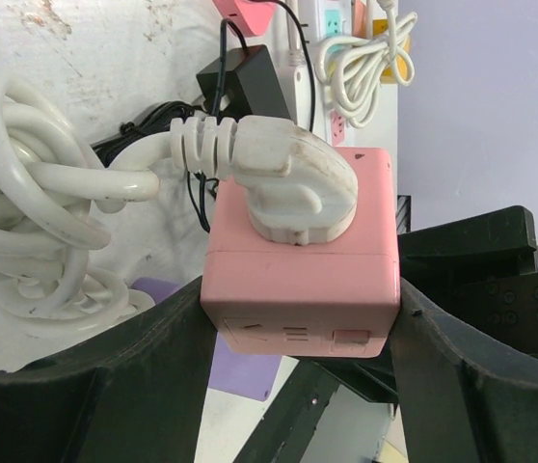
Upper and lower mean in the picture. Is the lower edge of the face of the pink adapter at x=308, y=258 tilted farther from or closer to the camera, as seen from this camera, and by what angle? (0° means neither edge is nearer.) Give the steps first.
Normal (right, down, forward): (-0.06, -0.39, -0.92)
Result: 19° closer
